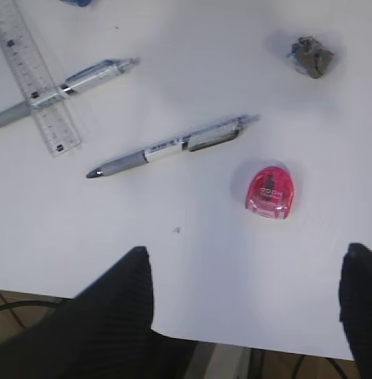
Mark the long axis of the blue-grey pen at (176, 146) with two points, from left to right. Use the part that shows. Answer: (86, 174) and (259, 120)
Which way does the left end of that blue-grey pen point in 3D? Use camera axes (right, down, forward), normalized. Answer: [-0.92, 0.28, 0.27]
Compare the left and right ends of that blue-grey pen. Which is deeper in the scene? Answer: Left.
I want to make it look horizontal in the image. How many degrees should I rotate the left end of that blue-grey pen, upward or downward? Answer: Turn it 17° up.
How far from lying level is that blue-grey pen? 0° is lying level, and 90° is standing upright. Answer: 1°.
